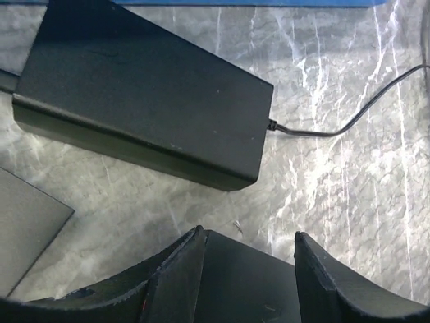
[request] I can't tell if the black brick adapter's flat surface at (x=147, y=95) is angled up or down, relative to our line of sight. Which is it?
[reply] Up.
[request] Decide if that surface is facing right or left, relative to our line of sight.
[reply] Right.
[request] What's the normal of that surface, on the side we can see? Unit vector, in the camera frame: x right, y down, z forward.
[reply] (0.40, -0.20, -0.90)
